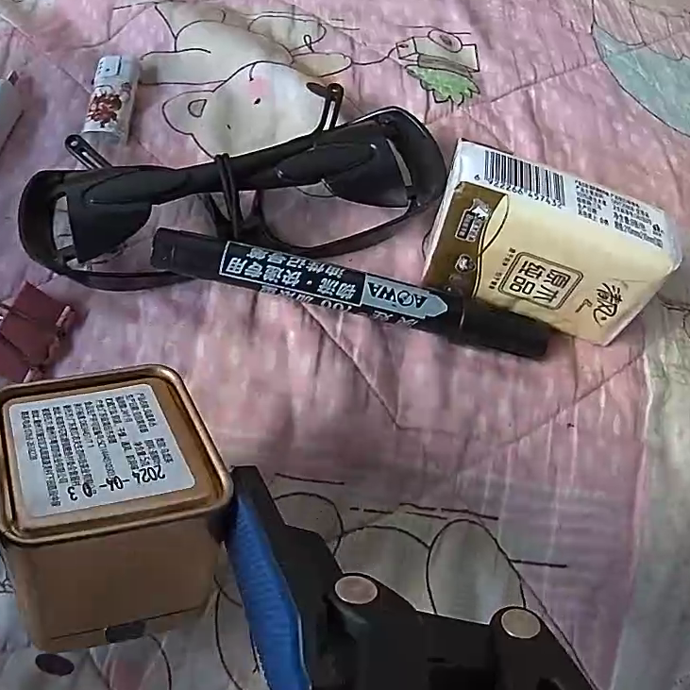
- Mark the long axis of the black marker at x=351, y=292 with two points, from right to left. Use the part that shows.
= x=547, y=346 and x=151, y=245
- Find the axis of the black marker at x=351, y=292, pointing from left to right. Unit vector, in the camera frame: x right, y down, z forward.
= (0.96, 0.24, 0.11)
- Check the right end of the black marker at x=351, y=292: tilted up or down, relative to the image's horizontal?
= Down.
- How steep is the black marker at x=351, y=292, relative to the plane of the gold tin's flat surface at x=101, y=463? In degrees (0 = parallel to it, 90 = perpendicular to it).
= 3°.
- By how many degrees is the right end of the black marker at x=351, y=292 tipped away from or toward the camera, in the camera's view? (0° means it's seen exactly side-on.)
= Away by 6°.
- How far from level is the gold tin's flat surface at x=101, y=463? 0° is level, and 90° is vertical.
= 33°.
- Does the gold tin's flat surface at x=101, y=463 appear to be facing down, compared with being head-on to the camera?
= Nope.
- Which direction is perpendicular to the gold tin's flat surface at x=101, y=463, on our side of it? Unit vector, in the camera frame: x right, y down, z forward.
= (0.21, -0.81, -0.55)
